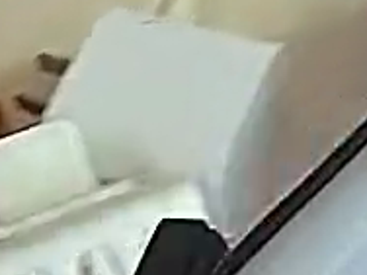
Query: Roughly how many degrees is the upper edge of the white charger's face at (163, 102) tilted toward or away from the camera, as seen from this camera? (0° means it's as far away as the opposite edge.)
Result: Away by 36°.
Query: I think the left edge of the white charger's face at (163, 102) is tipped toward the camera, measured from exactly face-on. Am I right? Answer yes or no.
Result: No.
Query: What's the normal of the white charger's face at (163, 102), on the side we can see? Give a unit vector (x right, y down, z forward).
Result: [-0.15, -0.56, -0.82]
